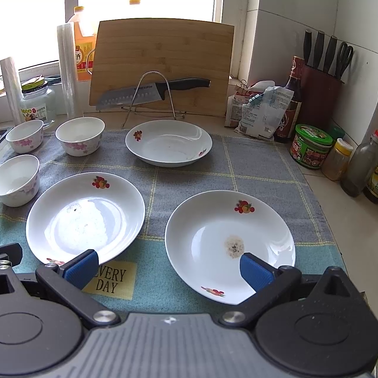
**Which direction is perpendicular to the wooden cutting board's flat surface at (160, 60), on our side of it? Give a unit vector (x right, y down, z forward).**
[-0.04, 0.34, -0.94]

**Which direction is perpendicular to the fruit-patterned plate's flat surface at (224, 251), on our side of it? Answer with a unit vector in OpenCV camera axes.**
[0.08, -0.73, -0.67]

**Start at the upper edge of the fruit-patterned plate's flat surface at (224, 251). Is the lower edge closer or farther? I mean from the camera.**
Closer

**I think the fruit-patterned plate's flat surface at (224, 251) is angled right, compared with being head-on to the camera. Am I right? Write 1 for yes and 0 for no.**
1

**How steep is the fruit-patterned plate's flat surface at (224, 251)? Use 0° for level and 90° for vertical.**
1°

